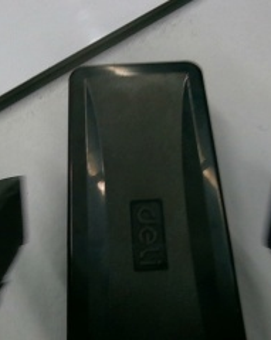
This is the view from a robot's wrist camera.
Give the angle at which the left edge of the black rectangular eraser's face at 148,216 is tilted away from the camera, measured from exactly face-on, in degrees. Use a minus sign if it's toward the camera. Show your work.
Normal (right, down, forward): [0.04, -0.34, -0.94]
Result: -5

